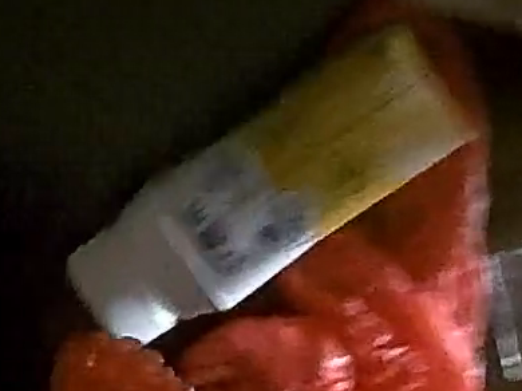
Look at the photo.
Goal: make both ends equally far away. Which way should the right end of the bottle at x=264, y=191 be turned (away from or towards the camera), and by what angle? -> turn it away from the camera by 7°
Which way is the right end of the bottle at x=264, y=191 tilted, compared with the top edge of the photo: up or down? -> up
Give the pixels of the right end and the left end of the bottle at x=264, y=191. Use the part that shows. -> x=437, y=70 and x=92, y=314
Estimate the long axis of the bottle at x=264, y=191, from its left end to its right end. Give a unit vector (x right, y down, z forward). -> x=0.81, y=-0.57, z=-0.12
